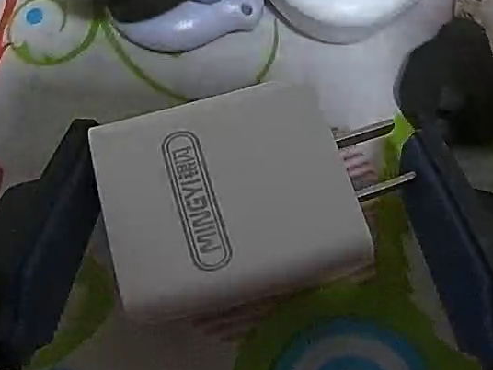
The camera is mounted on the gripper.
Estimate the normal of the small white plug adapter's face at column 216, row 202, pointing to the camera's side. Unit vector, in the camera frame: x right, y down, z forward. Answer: [-0.05, -0.23, -0.97]
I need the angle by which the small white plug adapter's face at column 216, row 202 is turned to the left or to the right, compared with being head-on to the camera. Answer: 6 degrees left.
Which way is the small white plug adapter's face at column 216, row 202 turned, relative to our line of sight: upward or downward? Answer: Up.
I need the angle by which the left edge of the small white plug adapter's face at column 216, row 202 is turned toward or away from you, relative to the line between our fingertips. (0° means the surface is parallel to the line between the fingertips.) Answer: 3 degrees away.
